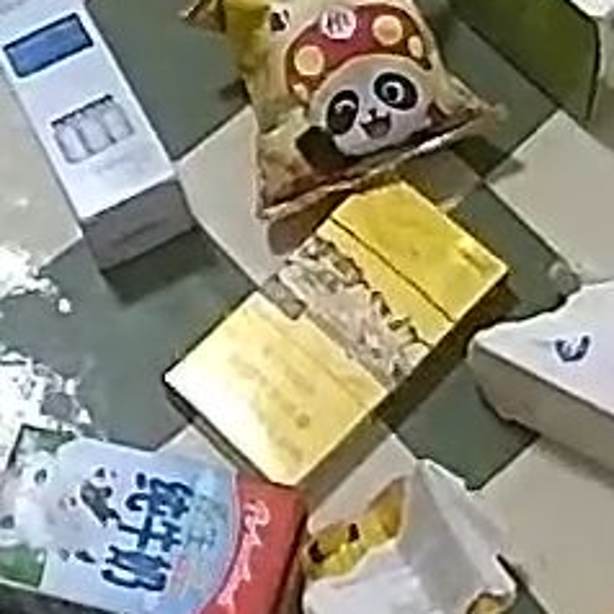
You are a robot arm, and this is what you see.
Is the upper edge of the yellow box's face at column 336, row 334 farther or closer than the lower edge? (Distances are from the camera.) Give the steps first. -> Normal (right, down, forward): [-0.04, -0.43, -0.90]
Result: Farther
